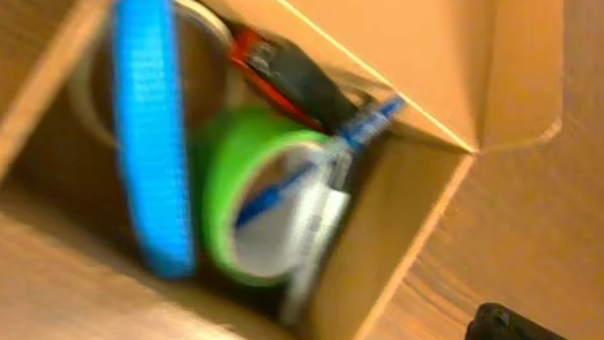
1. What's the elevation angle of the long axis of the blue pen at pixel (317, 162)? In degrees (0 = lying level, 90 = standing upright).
37 degrees.
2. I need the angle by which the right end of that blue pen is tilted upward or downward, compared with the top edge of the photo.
37 degrees up.
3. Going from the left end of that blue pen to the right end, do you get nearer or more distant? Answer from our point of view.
Nearer.
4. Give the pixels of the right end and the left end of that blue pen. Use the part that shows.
(402, 98) and (235, 223)
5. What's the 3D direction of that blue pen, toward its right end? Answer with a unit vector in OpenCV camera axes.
(0.70, -0.54, -0.47)
